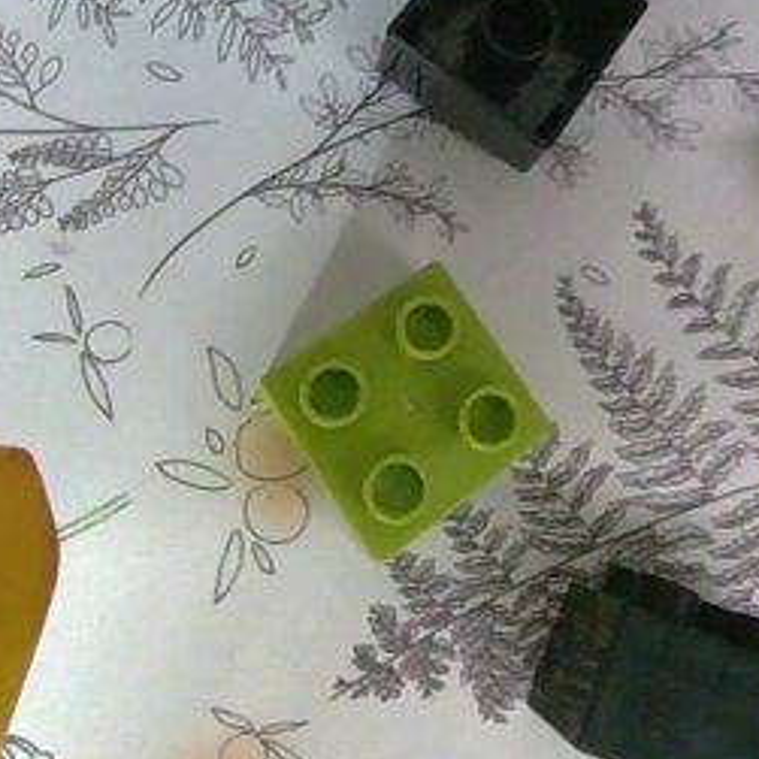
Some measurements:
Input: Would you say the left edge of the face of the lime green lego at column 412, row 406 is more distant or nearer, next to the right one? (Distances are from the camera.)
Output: Nearer
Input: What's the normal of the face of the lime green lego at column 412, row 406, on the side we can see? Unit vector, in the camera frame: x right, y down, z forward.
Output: (0.12, -0.07, -0.99)
